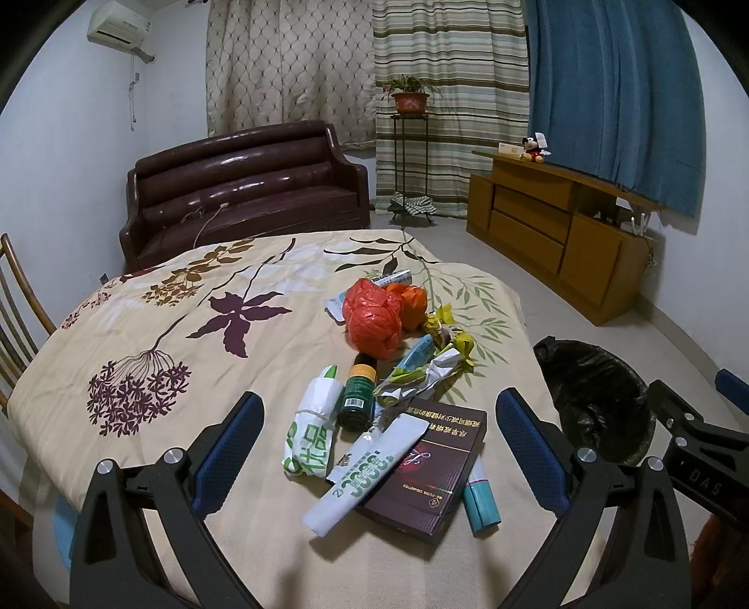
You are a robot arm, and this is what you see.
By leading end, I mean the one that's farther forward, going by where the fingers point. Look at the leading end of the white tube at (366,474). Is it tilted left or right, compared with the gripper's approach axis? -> Right.
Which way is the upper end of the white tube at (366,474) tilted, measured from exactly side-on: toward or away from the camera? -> Away.
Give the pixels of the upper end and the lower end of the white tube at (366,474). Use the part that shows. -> (418,414) and (309,530)
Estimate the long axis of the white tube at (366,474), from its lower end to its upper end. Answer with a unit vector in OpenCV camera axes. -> x=0.62, y=-0.41, z=0.67
